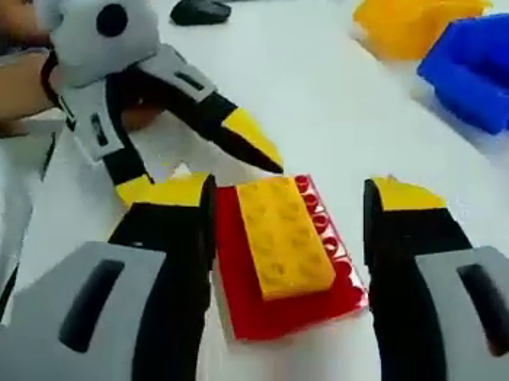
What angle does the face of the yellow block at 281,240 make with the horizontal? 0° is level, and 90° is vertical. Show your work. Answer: Normal (right, down, forward): (-0.08, -0.65, -0.76)
Up: (-0.03, -0.63, -0.78)
Result: 3 deg
